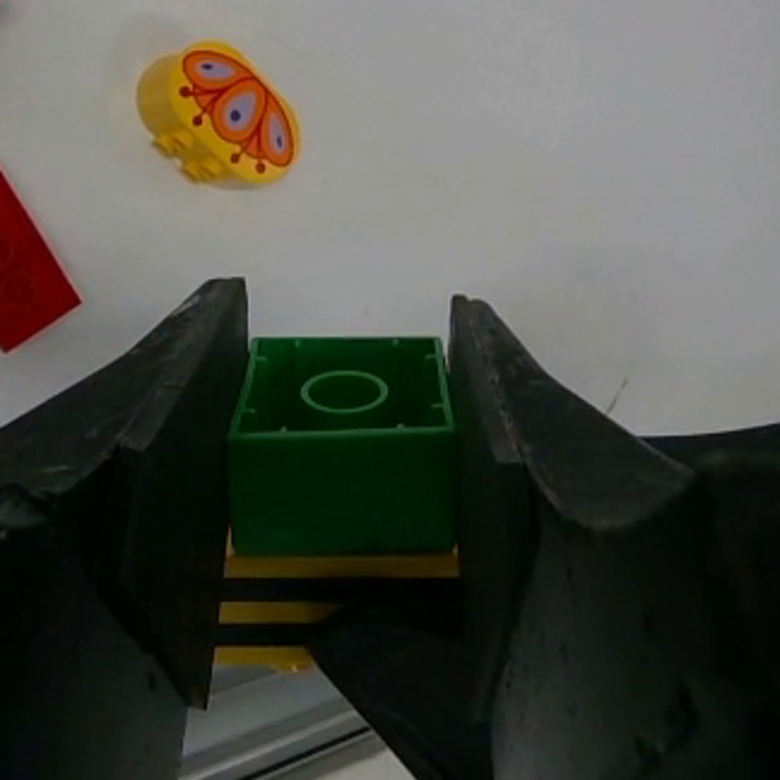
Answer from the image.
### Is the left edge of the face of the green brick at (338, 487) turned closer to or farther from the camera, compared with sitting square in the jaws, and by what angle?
closer by 4 degrees

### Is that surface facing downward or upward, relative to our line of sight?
down

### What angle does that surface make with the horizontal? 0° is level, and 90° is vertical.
37 degrees

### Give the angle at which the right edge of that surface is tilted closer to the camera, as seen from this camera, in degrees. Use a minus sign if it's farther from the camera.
-1

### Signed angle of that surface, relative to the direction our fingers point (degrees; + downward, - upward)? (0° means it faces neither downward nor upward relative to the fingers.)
-37

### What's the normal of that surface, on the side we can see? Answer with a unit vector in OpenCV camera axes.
x=0.06, y=0.42, z=-0.91

